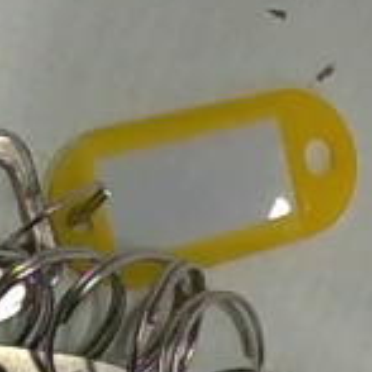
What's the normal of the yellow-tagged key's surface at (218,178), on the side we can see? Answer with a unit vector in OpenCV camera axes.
[0.42, -0.03, -0.91]
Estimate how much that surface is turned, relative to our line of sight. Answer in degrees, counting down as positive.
-2
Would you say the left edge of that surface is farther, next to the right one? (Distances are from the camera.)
no
